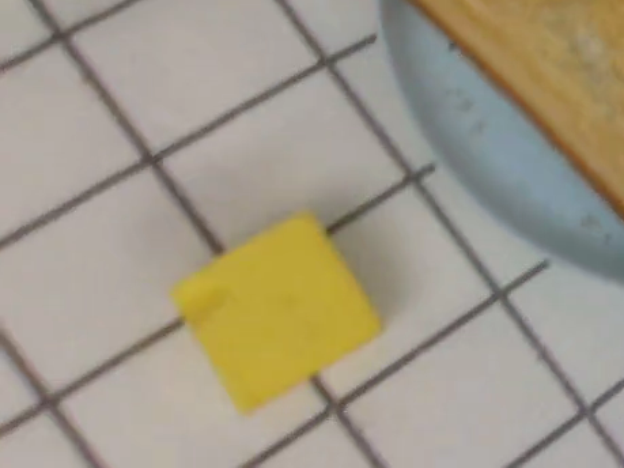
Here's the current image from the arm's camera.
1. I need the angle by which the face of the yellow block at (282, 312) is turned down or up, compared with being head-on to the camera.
Up by 3 deg.
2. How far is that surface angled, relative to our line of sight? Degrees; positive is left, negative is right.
4
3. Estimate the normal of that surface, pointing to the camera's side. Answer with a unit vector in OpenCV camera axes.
x=-0.05, y=-0.11, z=-0.99
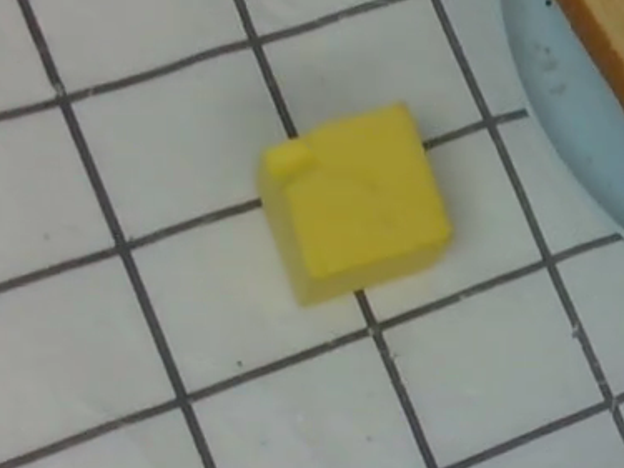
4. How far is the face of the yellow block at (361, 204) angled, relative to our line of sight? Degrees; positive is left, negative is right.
-7
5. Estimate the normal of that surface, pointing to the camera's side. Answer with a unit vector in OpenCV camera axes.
x=0.08, y=-0.27, z=-0.96
